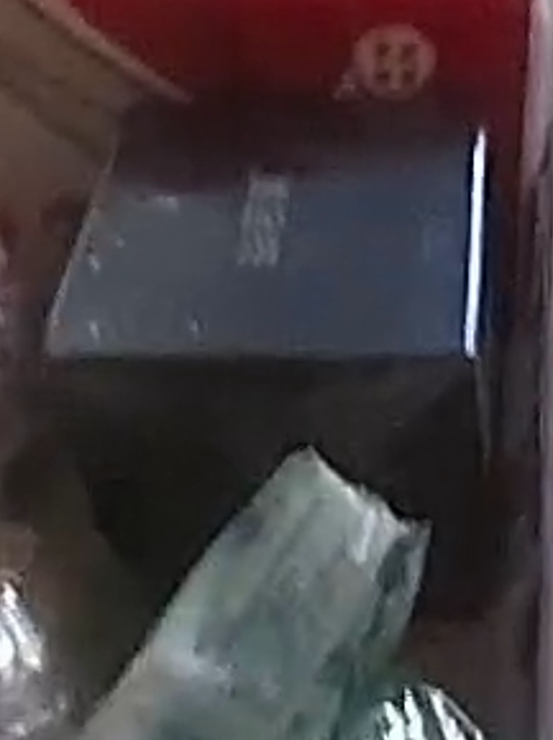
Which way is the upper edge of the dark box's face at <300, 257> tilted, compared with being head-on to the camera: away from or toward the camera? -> Away
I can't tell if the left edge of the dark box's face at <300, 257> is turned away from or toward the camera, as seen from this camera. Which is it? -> Away
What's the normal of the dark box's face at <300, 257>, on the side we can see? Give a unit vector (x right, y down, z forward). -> x=-0.12, y=-0.71, z=-0.70
